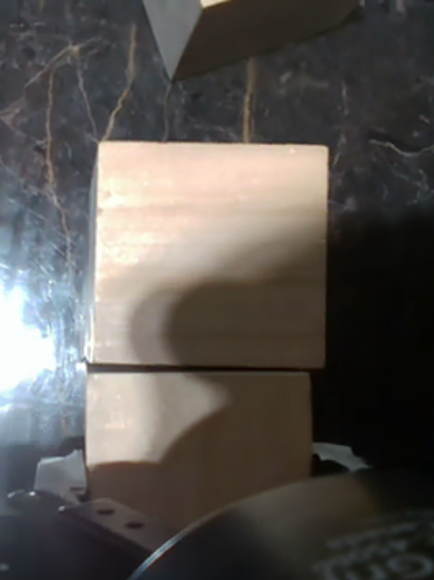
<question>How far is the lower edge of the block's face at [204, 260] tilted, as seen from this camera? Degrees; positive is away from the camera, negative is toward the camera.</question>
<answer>-6</answer>
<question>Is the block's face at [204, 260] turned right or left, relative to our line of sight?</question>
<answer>right</answer>
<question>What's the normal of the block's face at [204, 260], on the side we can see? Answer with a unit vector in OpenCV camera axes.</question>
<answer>x=0.19, y=-0.06, z=-0.98</answer>
